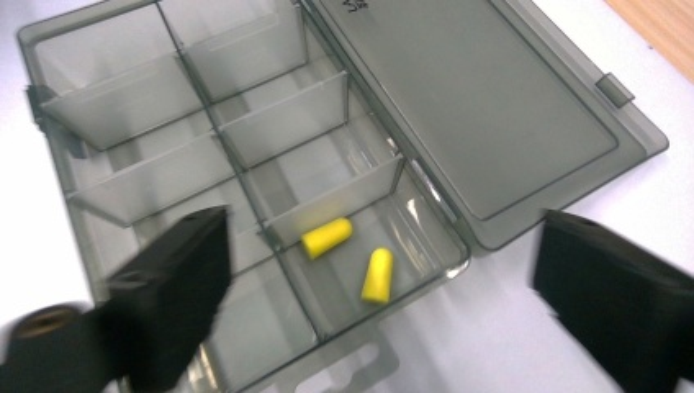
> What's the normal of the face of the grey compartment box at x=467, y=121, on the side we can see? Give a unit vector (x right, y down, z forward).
[-0.01, -0.35, -0.94]
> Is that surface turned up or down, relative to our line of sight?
up
